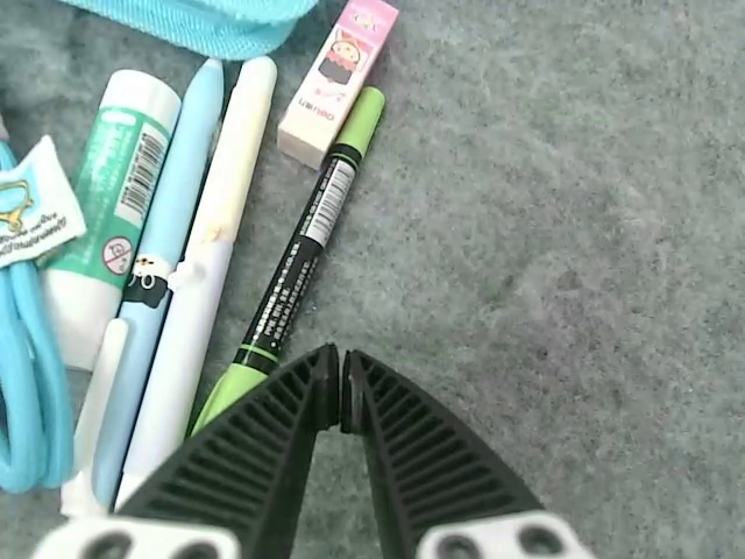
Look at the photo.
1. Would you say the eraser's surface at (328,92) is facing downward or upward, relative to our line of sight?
up
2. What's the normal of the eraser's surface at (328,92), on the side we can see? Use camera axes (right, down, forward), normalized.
x=0.23, y=-0.23, z=-0.95
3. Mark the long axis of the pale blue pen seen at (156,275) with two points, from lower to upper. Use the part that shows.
(94,507) and (213,59)
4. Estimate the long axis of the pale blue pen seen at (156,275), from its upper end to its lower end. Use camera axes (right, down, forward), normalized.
x=-0.13, y=0.95, z=-0.29
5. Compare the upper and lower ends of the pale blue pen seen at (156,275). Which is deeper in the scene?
upper
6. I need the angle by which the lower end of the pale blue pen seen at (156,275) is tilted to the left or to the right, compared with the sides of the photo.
left by 15 deg
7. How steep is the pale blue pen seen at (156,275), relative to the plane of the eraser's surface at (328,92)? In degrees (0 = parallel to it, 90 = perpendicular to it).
1 deg
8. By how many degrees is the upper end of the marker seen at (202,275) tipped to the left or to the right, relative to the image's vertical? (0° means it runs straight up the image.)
right by 15 deg
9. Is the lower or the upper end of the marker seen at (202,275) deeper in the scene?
upper
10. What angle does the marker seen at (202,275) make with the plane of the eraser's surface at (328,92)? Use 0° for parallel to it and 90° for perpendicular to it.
1 deg
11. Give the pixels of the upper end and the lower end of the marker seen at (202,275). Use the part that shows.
(263,55) and (137,509)
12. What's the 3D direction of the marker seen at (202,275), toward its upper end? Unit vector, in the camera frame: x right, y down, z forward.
x=0.18, y=-0.95, z=0.26
